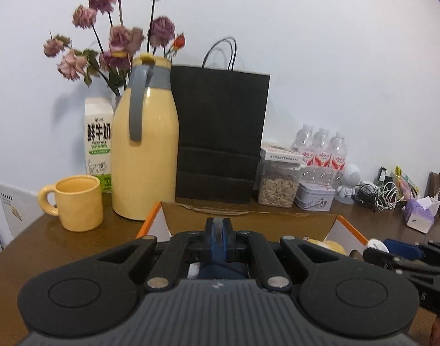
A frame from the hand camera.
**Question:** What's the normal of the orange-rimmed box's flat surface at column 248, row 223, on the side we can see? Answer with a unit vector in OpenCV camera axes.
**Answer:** x=0.03, y=0.32, z=-0.95

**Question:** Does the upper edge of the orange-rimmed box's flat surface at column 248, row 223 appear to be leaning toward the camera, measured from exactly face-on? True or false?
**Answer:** True

